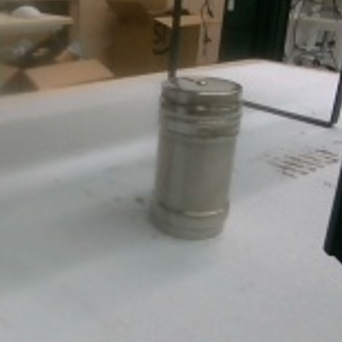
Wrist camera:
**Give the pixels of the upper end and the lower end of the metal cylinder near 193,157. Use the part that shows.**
204,77 and 182,237

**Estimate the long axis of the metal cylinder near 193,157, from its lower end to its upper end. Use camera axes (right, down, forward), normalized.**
x=0.11, y=-0.90, z=-0.41

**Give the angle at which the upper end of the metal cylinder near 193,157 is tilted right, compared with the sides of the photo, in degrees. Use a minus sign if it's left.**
8

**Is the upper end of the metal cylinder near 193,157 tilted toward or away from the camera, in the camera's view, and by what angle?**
Toward the camera by 23 deg.

